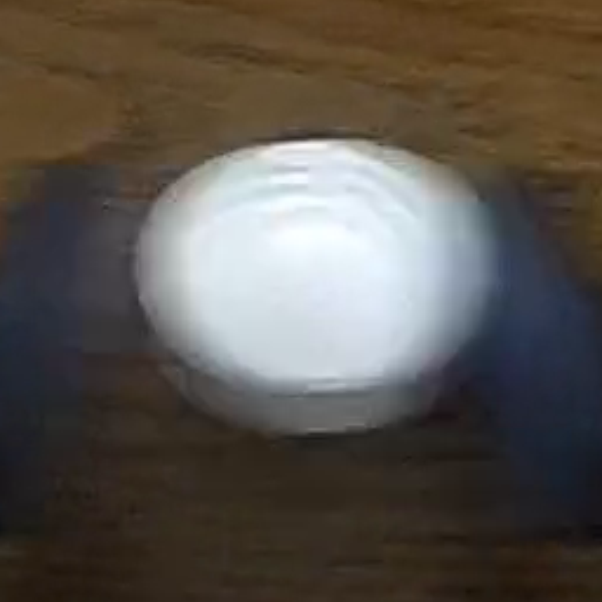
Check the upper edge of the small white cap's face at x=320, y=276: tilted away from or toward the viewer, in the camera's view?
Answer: away
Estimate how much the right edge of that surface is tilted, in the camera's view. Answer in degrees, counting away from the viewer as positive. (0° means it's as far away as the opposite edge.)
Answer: -2
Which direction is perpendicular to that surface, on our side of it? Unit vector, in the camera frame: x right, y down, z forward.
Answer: [-0.04, -0.55, -0.83]
